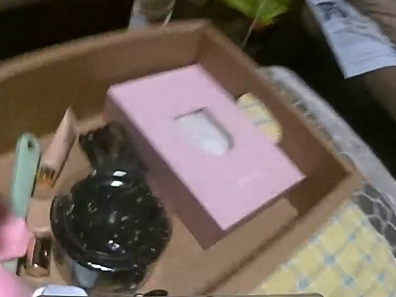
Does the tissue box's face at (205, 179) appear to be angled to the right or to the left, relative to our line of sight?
to the right
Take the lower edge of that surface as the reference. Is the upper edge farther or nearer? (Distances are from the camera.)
farther
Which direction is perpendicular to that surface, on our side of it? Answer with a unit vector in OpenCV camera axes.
(0.30, -0.64, -0.71)
